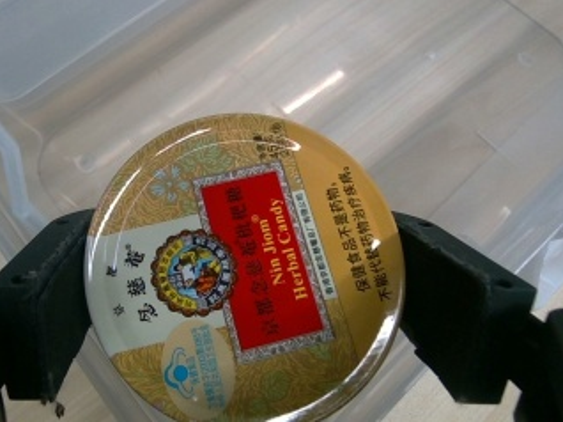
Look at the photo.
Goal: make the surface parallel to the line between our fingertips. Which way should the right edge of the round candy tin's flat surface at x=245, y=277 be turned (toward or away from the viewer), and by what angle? Turn it toward the viewer by 1°
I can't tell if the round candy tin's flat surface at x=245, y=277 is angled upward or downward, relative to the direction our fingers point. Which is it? Upward
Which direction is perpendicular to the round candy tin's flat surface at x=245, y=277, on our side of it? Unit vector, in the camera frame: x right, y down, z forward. x=0.21, y=-0.17, z=-0.96
